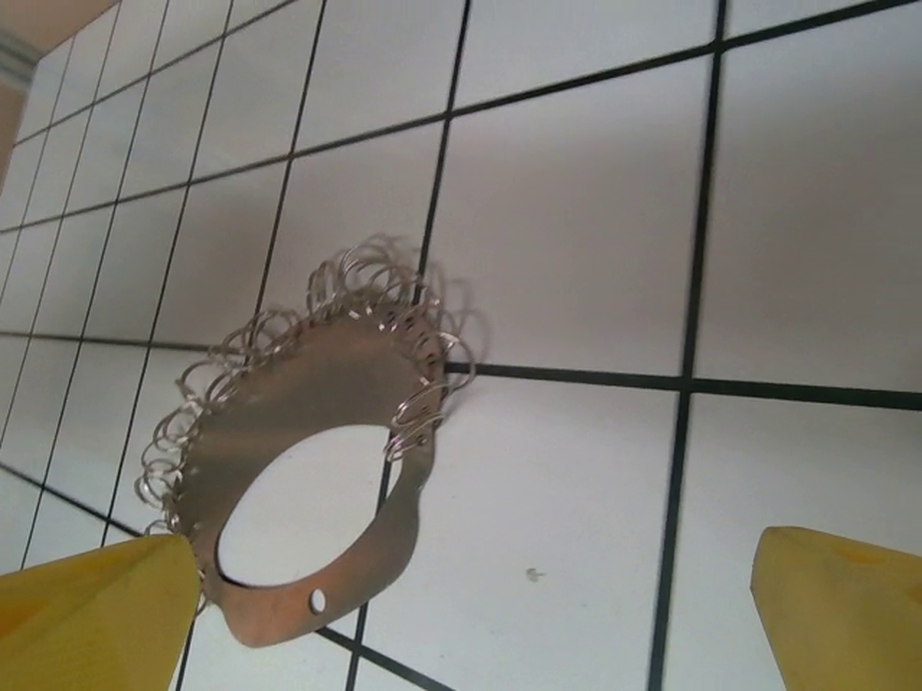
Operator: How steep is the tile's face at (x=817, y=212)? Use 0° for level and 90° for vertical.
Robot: 0°
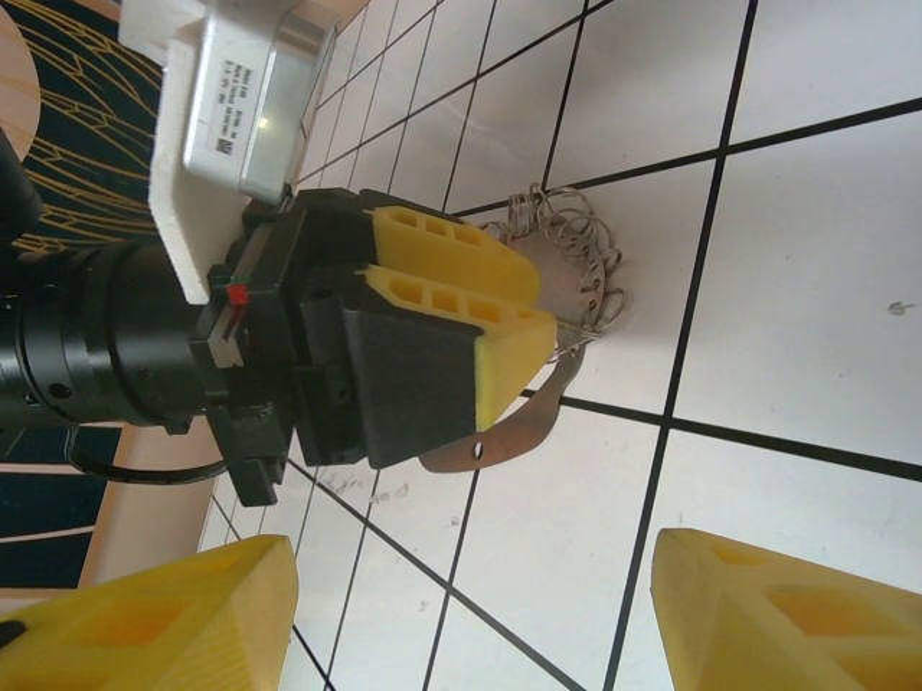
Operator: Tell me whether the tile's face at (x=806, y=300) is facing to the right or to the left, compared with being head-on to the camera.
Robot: left
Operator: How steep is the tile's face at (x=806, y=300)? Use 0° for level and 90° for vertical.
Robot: 0°
